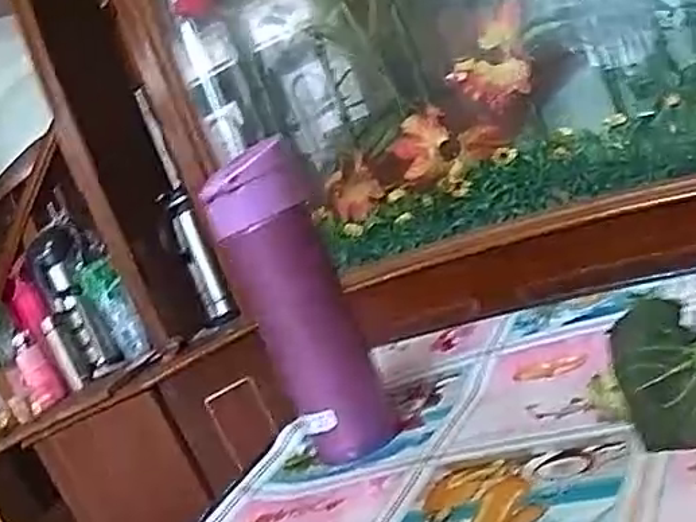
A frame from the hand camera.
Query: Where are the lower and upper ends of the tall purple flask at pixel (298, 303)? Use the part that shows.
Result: (362, 457) and (238, 149)
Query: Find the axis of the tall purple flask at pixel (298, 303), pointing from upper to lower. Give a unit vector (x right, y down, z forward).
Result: (0.36, 0.93, 0.09)
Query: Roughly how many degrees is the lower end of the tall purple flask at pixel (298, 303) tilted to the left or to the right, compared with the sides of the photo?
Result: 22° to the right
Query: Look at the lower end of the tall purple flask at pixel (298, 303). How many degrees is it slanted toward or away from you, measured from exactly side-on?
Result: 7° away from me
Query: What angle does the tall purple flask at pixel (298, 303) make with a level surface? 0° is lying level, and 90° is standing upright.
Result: 88°
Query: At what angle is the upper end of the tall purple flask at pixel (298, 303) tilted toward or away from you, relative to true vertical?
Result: 1° away from me
